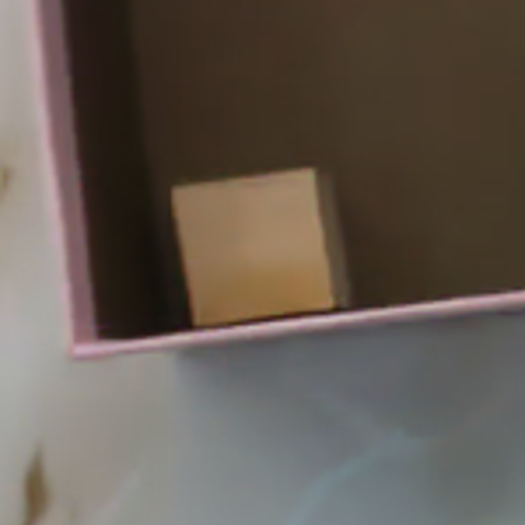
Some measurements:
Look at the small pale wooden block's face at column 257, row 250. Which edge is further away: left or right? left
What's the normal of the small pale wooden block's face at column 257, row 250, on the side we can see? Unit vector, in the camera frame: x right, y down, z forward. x=-0.21, y=0.01, z=-0.98
